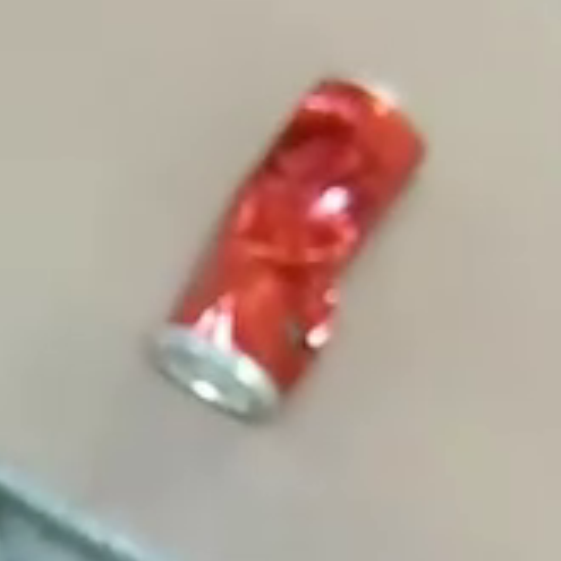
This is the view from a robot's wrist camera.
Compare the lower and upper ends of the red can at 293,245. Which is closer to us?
Lower.

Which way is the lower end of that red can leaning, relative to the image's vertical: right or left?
Left.

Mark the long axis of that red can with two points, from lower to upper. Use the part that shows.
200,398 and 381,90

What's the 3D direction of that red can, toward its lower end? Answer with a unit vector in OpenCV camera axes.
(-0.50, 0.81, -0.31)

